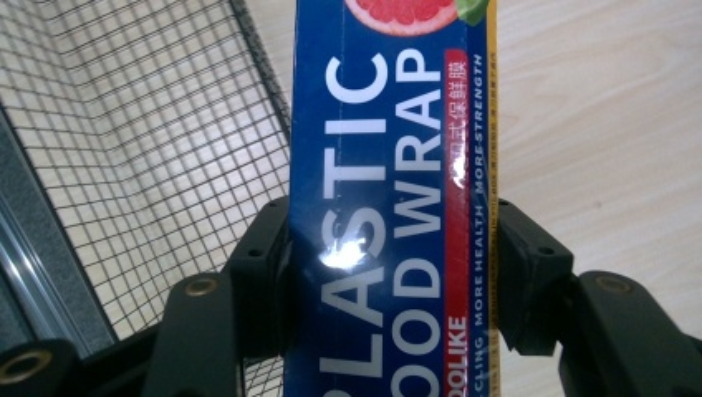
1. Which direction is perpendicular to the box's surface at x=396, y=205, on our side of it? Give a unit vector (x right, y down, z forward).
[-0.17, -0.06, -0.98]
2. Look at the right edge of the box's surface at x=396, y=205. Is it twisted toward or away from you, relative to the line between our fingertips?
Toward.
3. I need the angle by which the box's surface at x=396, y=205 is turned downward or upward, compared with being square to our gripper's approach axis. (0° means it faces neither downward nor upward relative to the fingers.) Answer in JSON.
{"direction": "up", "degrees": 21}
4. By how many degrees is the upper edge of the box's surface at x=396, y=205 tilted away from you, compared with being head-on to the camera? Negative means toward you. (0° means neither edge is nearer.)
2
